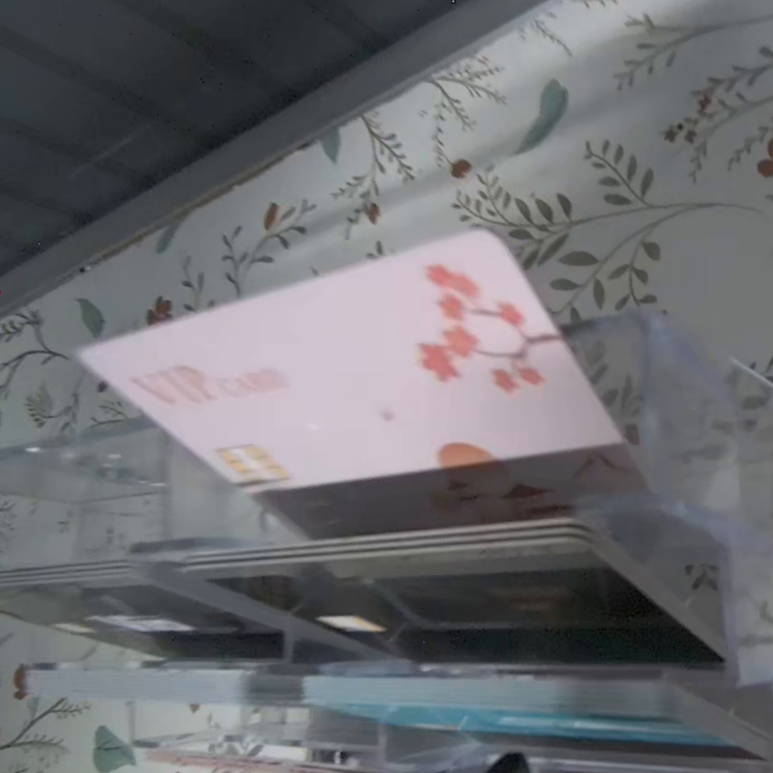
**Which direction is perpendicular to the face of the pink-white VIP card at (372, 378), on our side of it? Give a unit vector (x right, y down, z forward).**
(-0.51, 0.65, -0.56)

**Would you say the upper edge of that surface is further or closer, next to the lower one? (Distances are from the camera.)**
closer

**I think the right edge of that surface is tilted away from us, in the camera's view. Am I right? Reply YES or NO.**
NO

